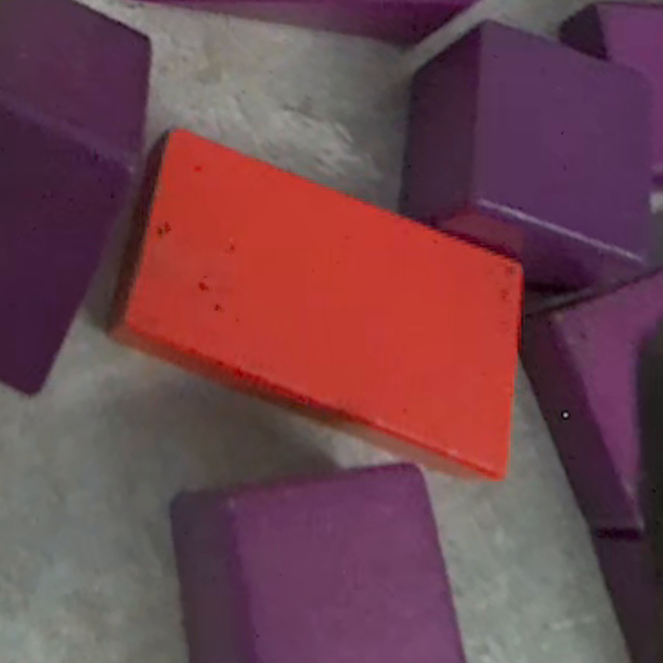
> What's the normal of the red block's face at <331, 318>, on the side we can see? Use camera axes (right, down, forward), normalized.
x=0.33, y=-0.06, z=-0.94
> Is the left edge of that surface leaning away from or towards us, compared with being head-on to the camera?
Towards
